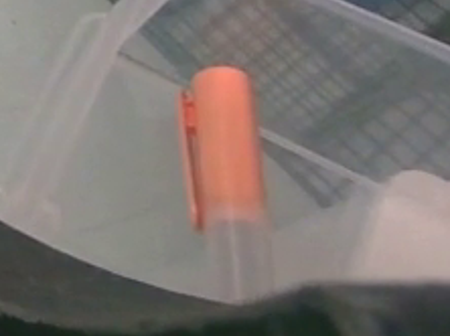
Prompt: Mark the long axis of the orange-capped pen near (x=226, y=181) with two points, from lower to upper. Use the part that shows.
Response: (x=242, y=300) and (x=212, y=67)

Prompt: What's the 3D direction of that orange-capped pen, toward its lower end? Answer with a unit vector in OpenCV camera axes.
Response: (0.06, 0.92, -0.40)

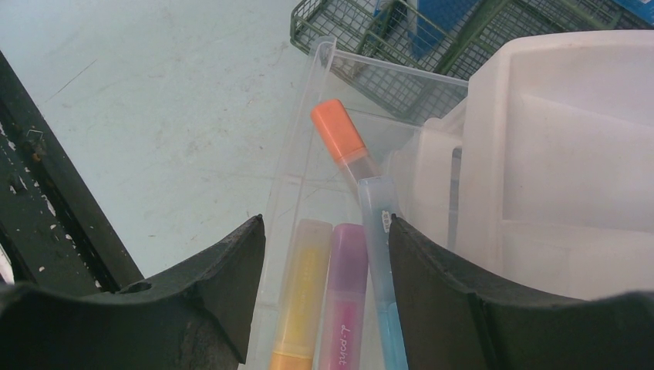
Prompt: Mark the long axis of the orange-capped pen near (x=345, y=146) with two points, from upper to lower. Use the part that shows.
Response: (x=321, y=102) and (x=369, y=189)

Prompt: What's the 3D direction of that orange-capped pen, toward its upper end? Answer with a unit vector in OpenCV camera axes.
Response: (-0.46, -0.87, 0.17)

